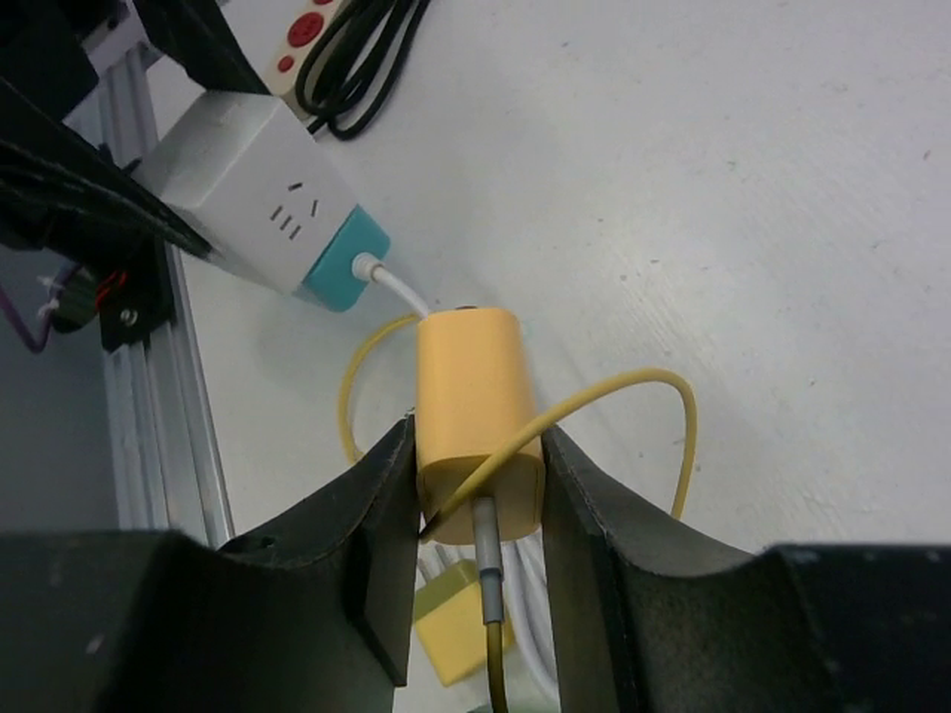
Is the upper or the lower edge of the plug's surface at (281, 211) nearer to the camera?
the upper edge
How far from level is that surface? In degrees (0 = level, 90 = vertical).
83 degrees
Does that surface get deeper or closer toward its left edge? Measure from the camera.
closer
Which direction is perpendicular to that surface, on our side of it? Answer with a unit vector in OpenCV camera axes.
x=0.73, y=0.30, z=-0.61
